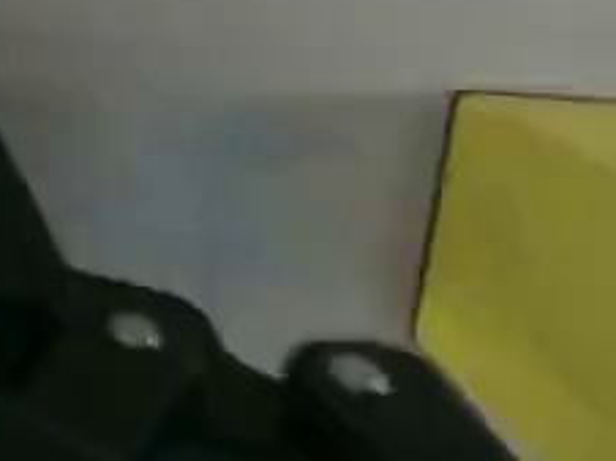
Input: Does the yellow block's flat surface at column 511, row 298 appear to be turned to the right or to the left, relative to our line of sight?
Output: left
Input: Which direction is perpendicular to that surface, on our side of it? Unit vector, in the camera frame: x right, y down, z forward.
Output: (-0.87, 0.05, -0.50)
